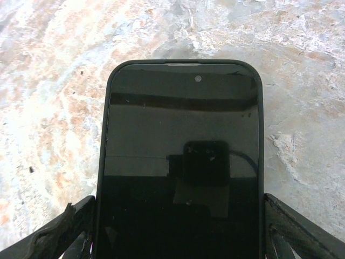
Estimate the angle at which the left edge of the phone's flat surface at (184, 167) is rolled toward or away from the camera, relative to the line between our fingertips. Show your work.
Normal (right, down, forward): (-0.10, -0.14, -0.99)
Line between the fingertips: (1.00, -0.01, -0.03)
Result: Away by 4 degrees
